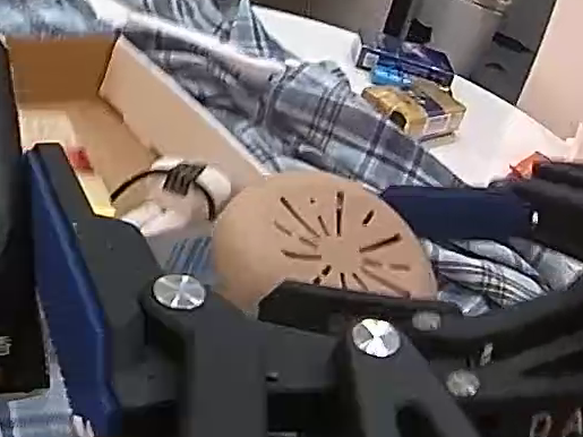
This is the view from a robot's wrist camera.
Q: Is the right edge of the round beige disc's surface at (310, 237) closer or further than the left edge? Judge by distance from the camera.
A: Further.
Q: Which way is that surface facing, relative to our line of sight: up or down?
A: Up.
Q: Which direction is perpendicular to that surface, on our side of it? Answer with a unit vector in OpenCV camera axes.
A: (0.44, -0.67, -0.60)
